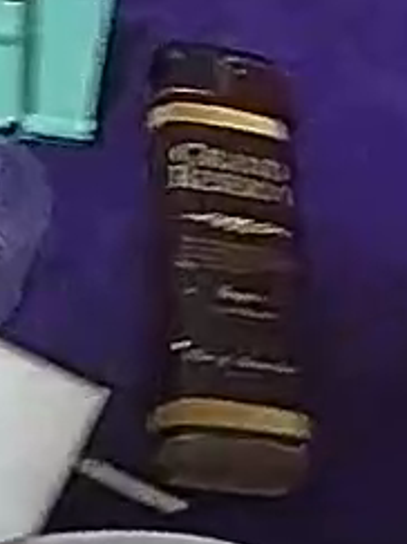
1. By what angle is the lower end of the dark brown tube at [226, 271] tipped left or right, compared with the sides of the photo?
Right by 3 degrees.
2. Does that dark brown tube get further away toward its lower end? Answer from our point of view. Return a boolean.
False
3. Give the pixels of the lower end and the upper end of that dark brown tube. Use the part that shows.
[236, 500] and [213, 42]
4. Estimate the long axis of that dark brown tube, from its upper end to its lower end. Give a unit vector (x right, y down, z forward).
(0.03, 0.82, -0.57)
